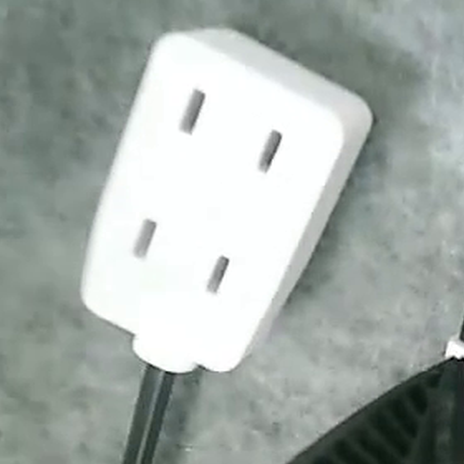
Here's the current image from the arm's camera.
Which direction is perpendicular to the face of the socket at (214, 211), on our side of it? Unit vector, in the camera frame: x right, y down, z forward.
(-0.36, 0.28, -0.89)
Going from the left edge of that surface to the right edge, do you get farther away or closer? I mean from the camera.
closer
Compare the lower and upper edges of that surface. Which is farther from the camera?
lower
